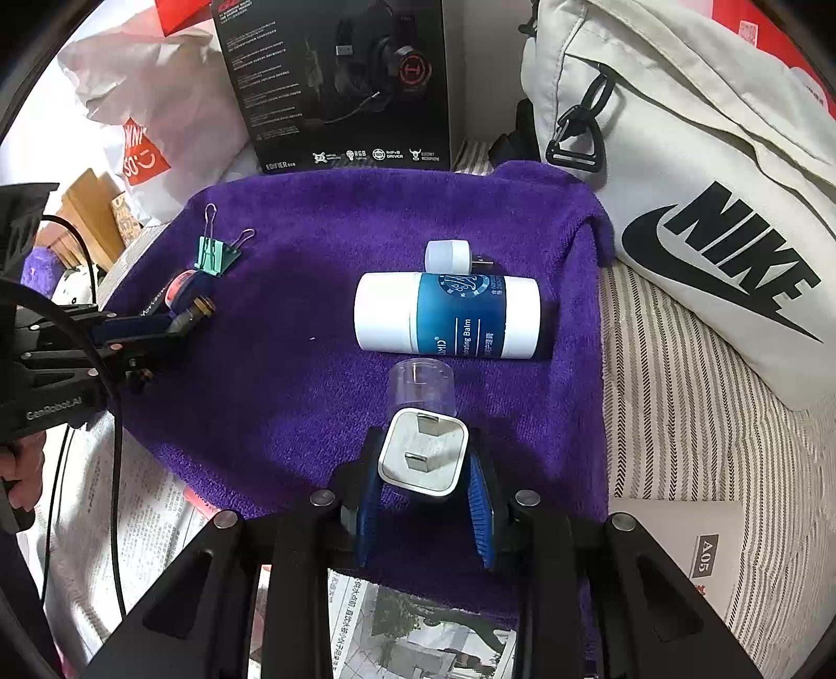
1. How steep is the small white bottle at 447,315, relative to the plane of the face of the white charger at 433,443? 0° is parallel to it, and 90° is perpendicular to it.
2 deg.
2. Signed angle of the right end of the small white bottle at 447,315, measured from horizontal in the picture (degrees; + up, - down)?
-3
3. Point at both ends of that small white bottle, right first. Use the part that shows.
540,322 and 354,312
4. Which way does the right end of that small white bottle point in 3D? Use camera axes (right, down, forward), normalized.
[0.99, 0.06, -0.15]
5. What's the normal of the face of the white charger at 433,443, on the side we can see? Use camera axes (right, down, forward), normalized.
[-0.06, -0.55, -0.84]
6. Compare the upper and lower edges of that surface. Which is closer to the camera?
Lower.
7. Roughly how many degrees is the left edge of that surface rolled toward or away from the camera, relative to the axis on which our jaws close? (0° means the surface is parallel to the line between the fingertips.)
3 deg away.
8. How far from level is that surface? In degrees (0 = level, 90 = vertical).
1 deg.
